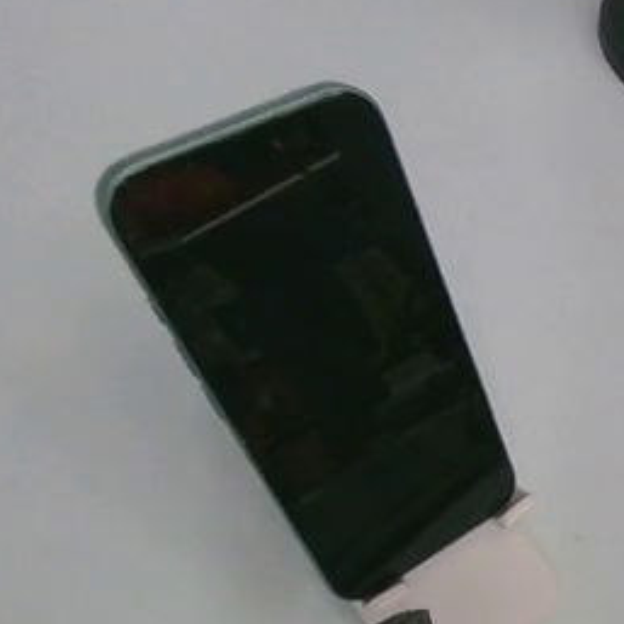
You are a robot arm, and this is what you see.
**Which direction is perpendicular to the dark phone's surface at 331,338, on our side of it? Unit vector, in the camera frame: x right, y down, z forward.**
(0.38, 0.30, -0.88)

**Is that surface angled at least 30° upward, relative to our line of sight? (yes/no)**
No.

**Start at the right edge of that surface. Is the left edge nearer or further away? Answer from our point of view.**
Nearer.

